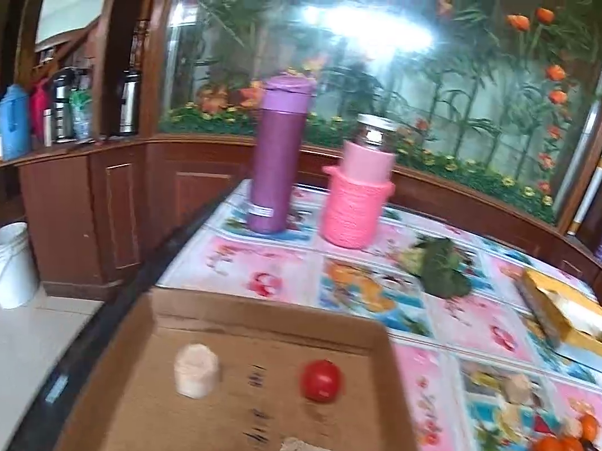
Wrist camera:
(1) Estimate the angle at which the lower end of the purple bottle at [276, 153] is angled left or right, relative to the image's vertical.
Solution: 9° left
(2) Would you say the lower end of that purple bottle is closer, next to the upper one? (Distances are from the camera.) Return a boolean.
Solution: False
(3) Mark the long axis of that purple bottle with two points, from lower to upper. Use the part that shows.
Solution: [265, 233] and [290, 75]
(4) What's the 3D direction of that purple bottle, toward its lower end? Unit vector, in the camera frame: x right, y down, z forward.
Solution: (-0.16, 0.91, 0.39)
